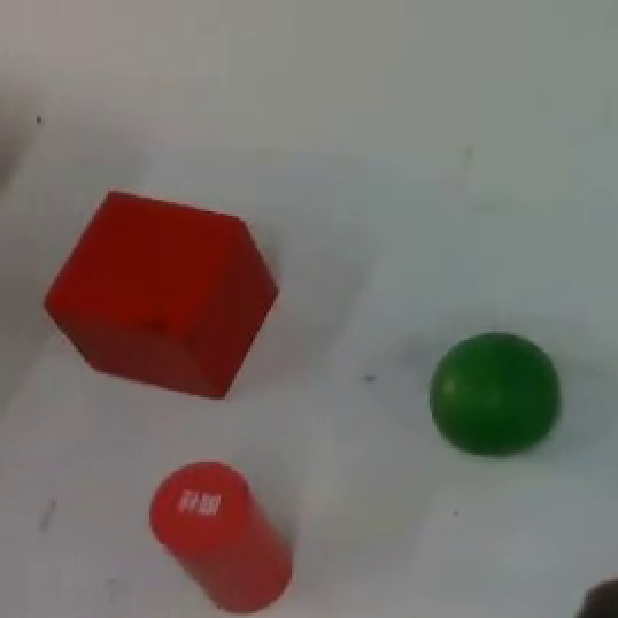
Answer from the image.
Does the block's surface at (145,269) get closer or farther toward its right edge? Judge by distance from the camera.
Closer.
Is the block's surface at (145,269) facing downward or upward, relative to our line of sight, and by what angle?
Up by 33 degrees.
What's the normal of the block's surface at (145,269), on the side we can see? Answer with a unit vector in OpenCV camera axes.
x=-0.20, y=-0.49, z=-0.85
